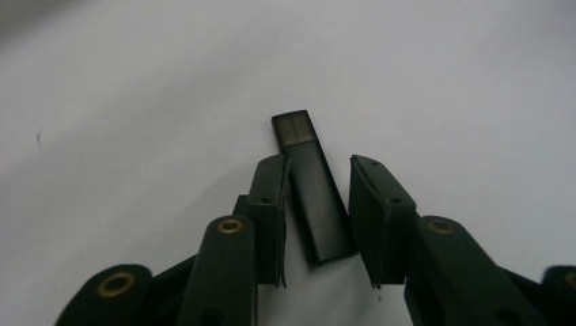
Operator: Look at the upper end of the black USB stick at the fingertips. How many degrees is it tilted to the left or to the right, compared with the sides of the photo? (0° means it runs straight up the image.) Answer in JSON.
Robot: {"direction": "left", "degrees": 16}
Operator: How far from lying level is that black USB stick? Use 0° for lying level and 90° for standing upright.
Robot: 2°.
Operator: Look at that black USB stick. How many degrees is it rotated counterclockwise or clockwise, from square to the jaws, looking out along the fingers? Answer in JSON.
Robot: {"direction": "CCW", "degrees": 18}
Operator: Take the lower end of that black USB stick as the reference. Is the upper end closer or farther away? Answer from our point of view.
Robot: Farther away.
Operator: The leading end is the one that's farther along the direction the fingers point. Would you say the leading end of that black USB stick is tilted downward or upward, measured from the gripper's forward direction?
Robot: Up.
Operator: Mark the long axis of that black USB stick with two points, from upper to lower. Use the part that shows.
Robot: (291, 111) and (335, 261)
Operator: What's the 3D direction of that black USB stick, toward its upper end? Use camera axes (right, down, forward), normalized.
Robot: (-0.23, -0.87, 0.43)
